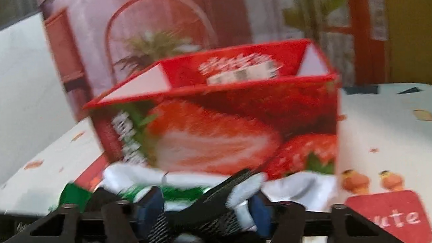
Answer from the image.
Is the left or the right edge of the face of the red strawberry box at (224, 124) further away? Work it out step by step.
Normal (right, down, forward): [-0.27, 0.45, -0.85]
Result: Left.

